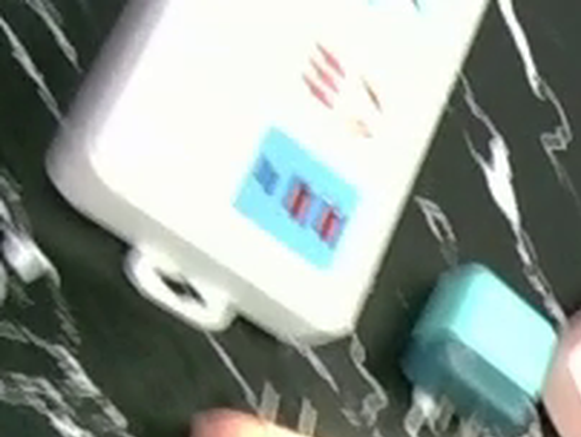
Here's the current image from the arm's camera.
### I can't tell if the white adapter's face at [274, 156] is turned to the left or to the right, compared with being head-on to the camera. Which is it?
To the right

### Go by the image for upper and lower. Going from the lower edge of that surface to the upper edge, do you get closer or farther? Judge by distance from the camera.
Farther

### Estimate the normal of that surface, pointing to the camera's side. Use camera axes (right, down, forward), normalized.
x=0.50, y=-0.24, z=-0.83

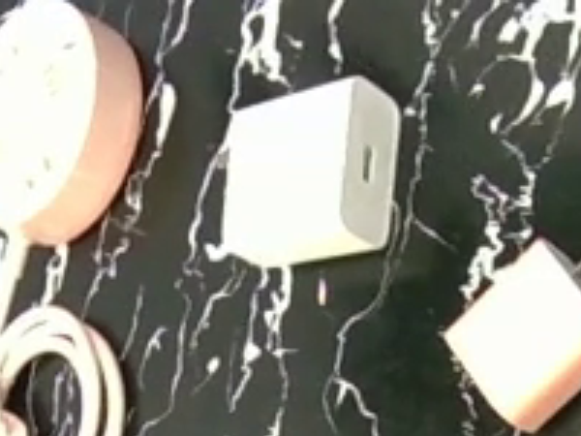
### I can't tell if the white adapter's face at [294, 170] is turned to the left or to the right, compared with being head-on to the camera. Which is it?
To the left

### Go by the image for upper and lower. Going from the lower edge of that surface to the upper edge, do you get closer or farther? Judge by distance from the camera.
Farther

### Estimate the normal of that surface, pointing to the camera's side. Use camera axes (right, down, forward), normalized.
x=-0.62, y=-0.30, z=-0.73

